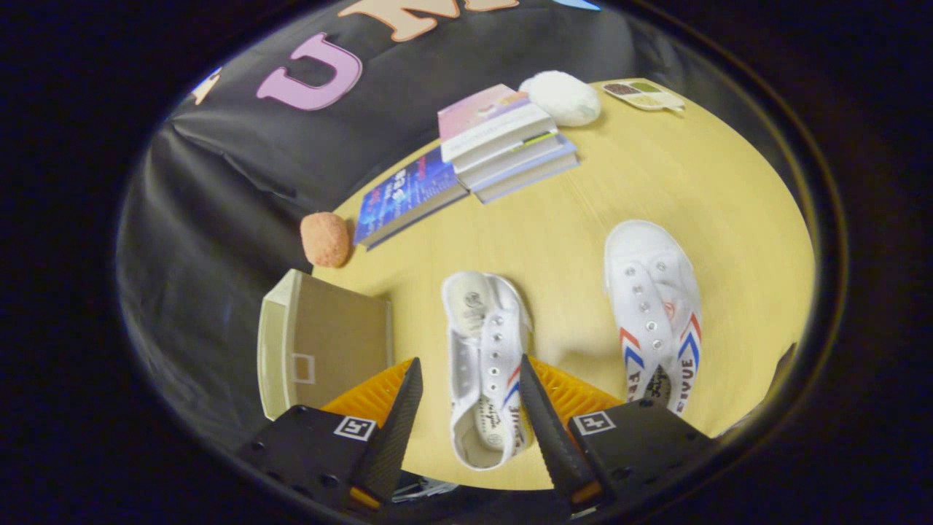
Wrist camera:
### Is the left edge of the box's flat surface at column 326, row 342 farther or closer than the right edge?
Closer

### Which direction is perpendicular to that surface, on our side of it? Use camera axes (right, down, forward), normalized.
[0.85, -0.30, -0.43]

